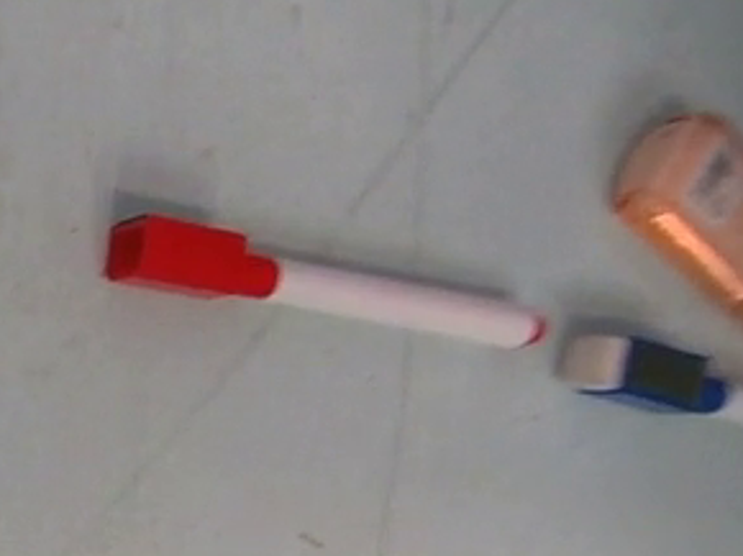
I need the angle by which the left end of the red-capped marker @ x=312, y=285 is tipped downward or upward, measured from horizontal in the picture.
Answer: Upward by 12°.
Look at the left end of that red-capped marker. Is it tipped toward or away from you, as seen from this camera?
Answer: Toward me.
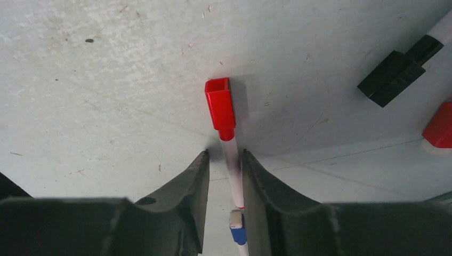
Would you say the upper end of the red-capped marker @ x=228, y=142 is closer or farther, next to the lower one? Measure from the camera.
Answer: Closer.
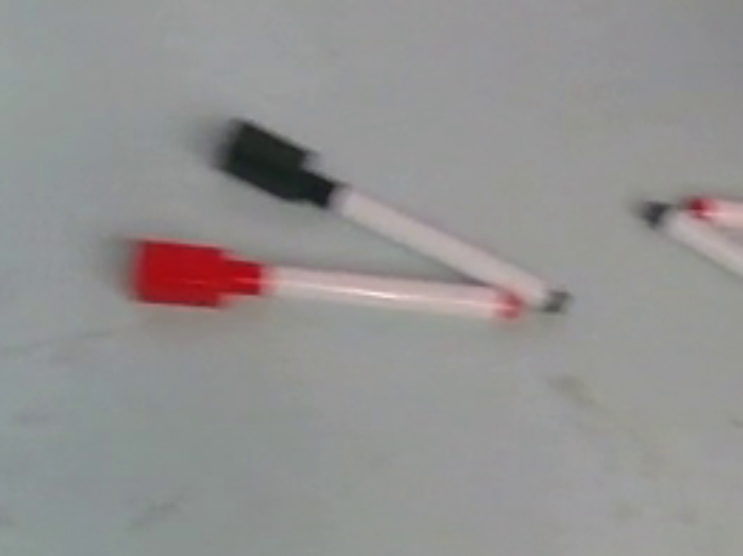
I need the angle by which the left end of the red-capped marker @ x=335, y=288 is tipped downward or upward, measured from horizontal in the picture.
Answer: Upward by 5°.
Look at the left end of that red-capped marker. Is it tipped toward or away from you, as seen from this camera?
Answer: Toward me.
